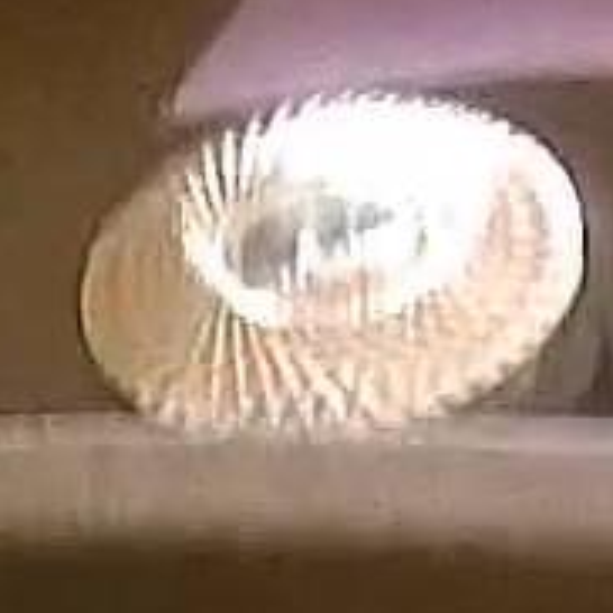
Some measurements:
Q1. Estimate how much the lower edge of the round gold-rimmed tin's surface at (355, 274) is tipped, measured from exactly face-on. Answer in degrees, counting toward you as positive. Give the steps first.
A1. Normal (right, down, forward): (-0.24, -0.71, -0.66)
Result: 48

